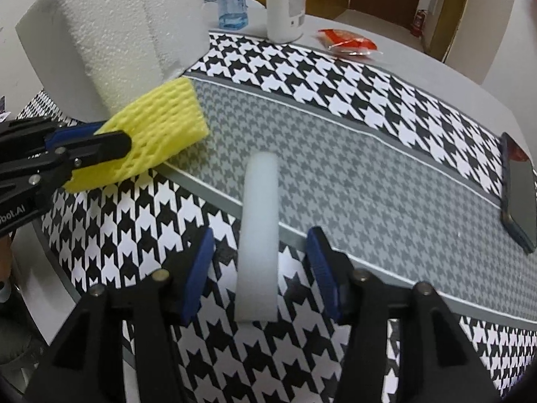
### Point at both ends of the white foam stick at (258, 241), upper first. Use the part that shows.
(262, 152) and (254, 329)

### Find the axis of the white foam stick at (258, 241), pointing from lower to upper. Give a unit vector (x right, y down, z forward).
x=0.02, y=-0.90, z=0.44

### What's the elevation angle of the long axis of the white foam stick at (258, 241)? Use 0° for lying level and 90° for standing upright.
1°

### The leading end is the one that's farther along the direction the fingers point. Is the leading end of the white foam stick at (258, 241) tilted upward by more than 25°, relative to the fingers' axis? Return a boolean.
true

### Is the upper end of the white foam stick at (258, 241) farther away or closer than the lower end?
farther away

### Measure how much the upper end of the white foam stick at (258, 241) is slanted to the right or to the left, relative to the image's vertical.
3° right

